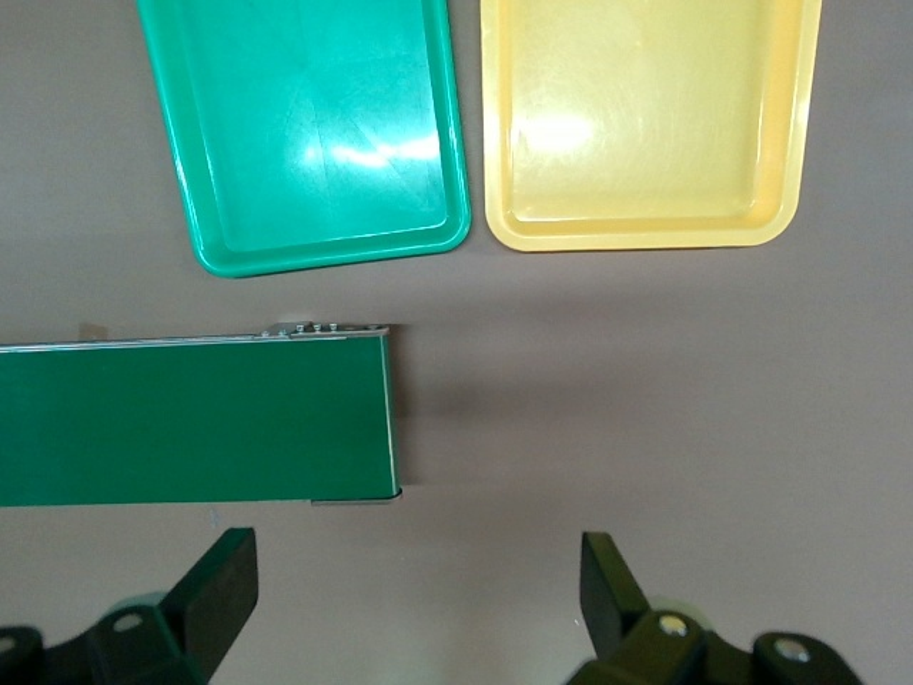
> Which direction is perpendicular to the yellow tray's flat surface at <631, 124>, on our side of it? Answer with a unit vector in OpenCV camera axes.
[-0.05, 0.24, -0.97]
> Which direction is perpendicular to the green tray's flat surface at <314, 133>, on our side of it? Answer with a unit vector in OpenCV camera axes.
[-0.04, 0.23, -0.97]
